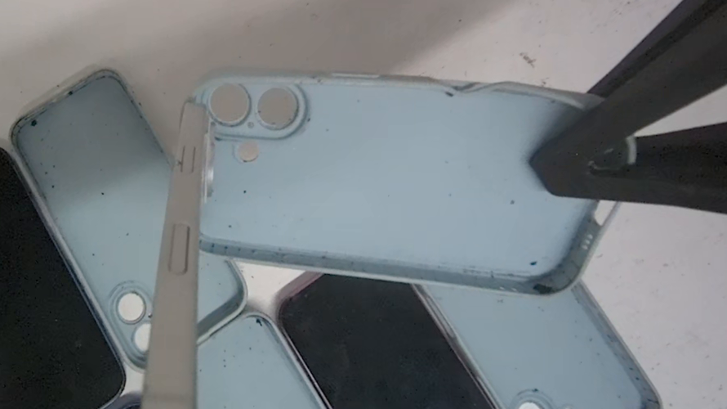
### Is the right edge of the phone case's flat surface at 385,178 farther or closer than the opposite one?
farther

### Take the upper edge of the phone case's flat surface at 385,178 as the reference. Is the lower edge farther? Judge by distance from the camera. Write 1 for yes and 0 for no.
1

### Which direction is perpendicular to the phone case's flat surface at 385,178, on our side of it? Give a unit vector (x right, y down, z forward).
x=0.23, y=0.50, z=-0.83

